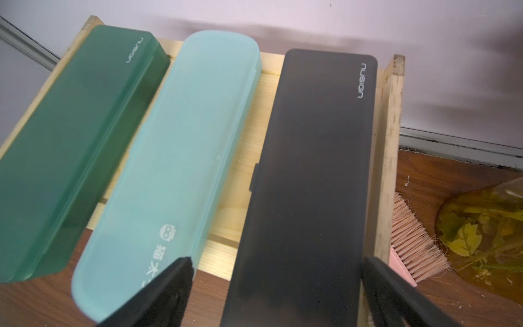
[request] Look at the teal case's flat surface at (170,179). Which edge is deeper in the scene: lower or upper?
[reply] the upper edge
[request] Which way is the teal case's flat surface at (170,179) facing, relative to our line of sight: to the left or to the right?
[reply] to the left
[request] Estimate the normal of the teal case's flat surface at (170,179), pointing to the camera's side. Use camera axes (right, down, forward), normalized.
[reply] (-0.14, -0.35, -0.93)
